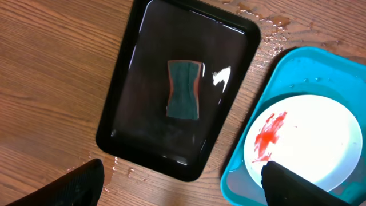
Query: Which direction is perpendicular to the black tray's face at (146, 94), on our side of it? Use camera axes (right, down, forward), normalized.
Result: x=-0.06, y=0.22, z=-0.97
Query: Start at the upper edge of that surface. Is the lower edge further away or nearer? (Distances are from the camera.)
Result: further away
